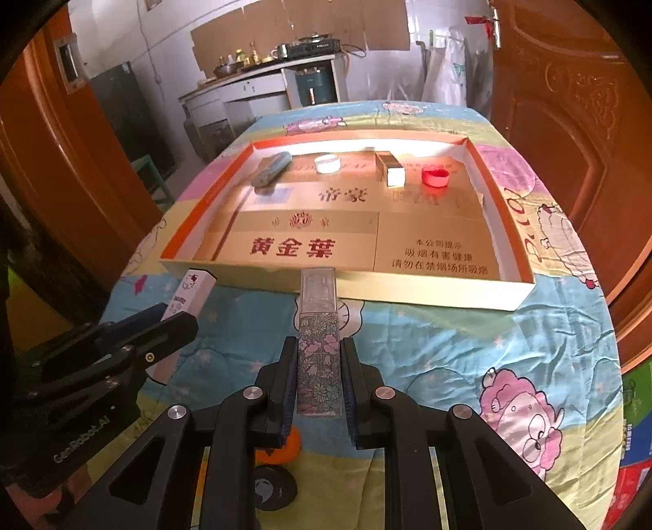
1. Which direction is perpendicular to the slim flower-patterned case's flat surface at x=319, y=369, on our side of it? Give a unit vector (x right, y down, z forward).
[-0.09, -0.61, -0.79]
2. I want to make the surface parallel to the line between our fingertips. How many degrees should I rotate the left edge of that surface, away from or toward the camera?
turn it toward the camera by 6°
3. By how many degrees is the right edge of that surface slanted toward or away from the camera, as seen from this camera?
toward by 7°
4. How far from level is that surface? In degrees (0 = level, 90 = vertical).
5°
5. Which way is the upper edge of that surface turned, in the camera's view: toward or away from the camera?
away
